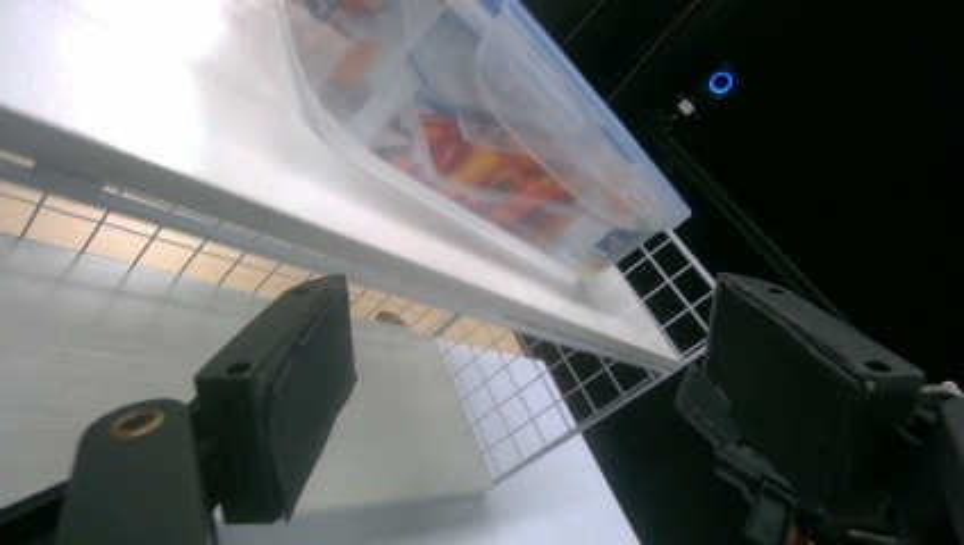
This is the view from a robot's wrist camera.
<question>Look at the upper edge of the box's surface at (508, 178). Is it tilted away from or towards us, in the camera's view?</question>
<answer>towards</answer>
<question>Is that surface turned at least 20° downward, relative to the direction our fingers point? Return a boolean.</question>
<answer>true</answer>
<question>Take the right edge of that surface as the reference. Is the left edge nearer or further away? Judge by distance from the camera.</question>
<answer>nearer</answer>
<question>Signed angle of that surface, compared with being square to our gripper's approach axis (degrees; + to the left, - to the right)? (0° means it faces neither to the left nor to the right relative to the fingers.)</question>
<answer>-19</answer>
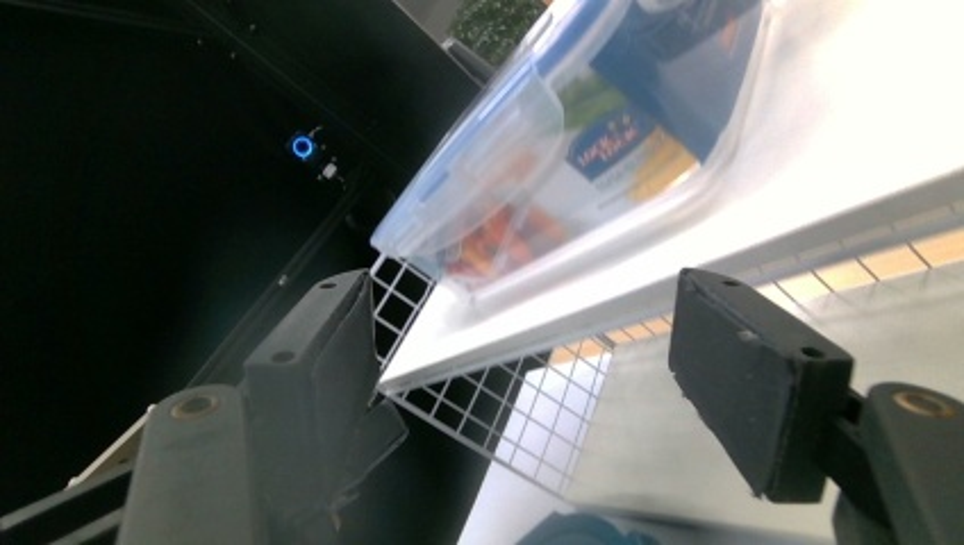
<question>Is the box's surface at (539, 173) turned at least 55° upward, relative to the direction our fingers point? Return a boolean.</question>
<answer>false</answer>
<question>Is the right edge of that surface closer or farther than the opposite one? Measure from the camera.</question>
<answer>closer</answer>
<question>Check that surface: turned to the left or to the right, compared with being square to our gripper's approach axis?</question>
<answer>left</answer>
